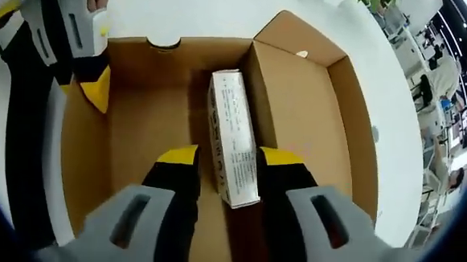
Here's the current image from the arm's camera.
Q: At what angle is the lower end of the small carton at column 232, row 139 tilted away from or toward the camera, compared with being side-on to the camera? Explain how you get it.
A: Ends: lower column 239, row 207; upper column 225, row 70
Axis, upper to lower (right, down, forward): (0.10, 0.99, -0.10)
Result: 3° toward the camera
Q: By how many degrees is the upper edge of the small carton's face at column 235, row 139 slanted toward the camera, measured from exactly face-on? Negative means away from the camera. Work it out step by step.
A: Normal (right, down, forward): (0.22, -0.16, -0.96)
Result: -6
